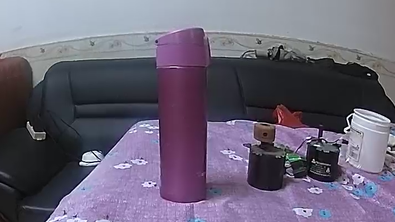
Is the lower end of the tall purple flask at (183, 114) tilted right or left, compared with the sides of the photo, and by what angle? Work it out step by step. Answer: Ends: lower (182, 203); upper (181, 27)
Result: 0°
